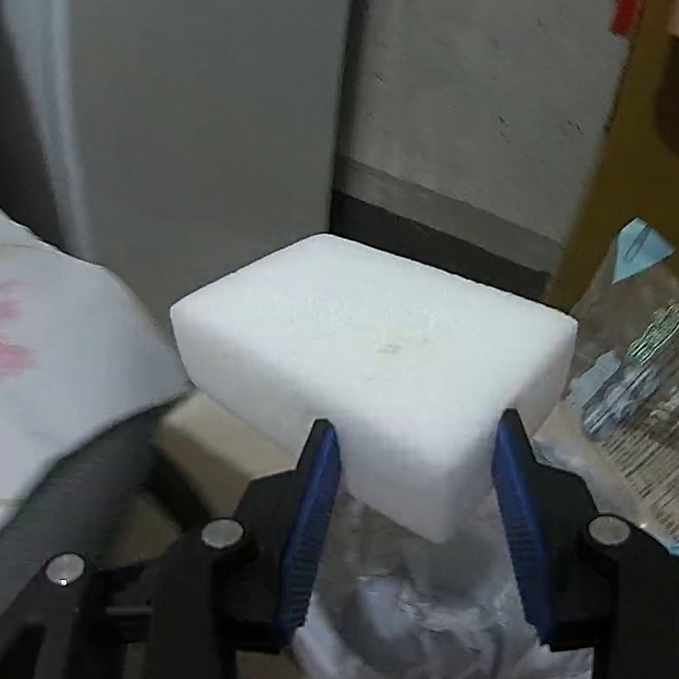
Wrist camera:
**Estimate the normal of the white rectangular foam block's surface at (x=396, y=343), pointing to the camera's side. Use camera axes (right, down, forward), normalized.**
[-0.05, -0.79, -0.61]

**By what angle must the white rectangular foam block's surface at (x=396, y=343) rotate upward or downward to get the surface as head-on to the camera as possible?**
turn it downward by 52 deg

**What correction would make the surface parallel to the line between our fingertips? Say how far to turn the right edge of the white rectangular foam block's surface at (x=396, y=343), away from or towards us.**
turn it towards us by 1 deg

